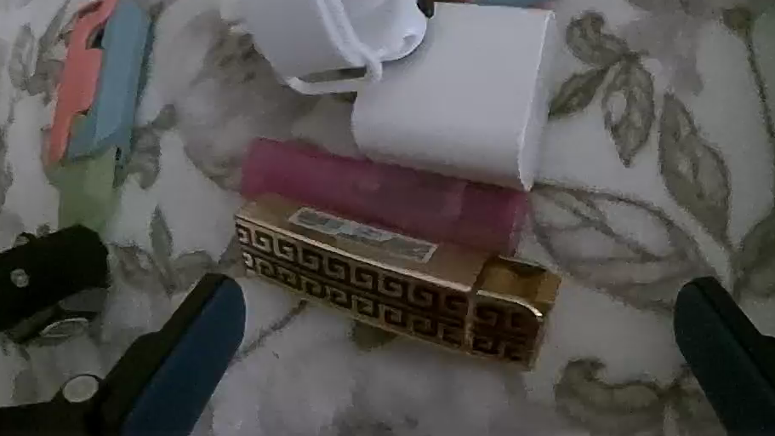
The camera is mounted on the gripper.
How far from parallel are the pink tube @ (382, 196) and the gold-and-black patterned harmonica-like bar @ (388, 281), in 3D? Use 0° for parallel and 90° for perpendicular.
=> 0°
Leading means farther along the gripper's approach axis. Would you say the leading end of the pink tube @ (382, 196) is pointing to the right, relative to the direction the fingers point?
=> no
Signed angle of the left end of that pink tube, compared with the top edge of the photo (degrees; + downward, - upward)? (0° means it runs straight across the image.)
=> -15
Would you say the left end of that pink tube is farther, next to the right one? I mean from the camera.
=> yes
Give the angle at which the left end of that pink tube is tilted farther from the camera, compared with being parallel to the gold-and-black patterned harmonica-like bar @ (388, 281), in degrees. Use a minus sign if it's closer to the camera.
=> 0
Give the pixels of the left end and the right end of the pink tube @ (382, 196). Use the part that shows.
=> (244, 156) and (522, 232)
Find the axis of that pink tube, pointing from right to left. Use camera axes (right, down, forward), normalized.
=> [-0.89, -0.25, 0.38]
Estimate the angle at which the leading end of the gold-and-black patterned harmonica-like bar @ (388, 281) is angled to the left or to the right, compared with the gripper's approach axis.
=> left by 70°
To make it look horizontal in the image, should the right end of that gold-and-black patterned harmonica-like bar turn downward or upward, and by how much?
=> turn it up by 17°
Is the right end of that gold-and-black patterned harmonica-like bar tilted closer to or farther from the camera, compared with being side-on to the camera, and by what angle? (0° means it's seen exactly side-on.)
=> closer by 23°
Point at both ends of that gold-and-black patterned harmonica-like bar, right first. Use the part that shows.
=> (548, 325) and (232, 226)
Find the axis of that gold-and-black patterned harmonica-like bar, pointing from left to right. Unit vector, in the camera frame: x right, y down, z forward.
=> [0.89, 0.24, -0.38]
